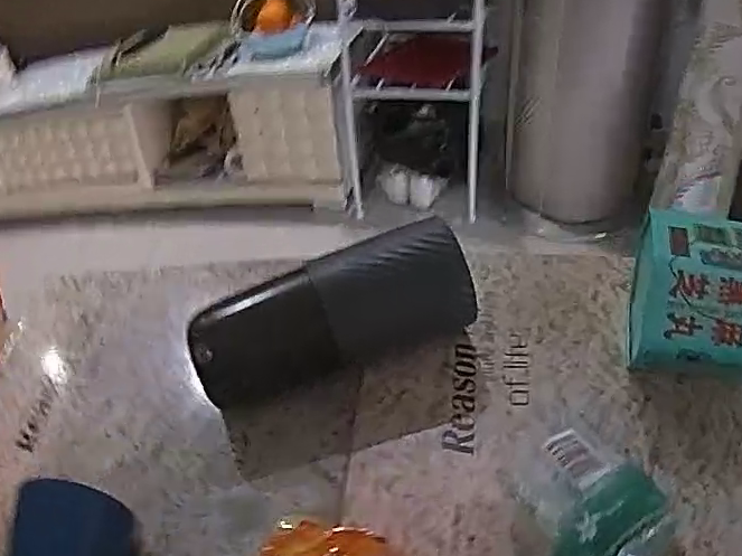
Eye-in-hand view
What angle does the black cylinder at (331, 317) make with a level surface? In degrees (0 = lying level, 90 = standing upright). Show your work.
Ends: right (468, 269); left (195, 371)
Axis, left to right (right, down, forward): [0.94, -0.32, 0.09]
Up: [-0.12, -0.75, -0.66]
Result: 4 deg

